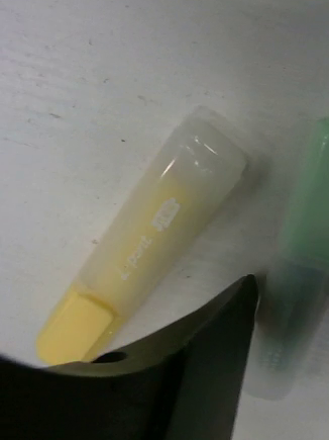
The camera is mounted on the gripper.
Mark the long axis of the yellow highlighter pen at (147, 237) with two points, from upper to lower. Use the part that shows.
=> (232, 127) and (50, 365)
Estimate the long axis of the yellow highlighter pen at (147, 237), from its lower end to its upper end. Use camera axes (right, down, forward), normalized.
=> x=0.52, y=-0.72, z=-0.45
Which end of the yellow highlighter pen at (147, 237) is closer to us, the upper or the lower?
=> Upper.
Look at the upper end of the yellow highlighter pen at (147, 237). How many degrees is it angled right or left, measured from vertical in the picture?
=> Right by 37 degrees.
